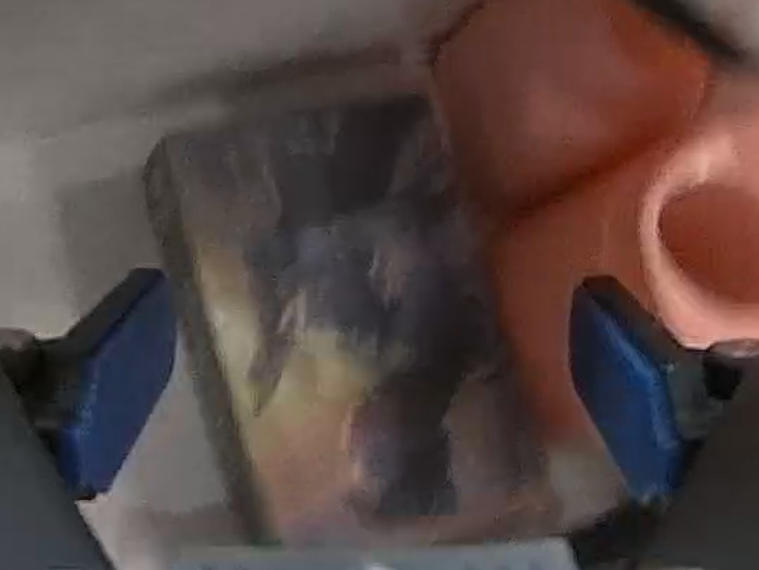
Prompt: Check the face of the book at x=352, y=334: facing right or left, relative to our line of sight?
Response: Right.

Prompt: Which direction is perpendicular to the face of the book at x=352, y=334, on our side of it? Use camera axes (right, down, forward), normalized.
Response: (0.37, -0.18, -0.91)

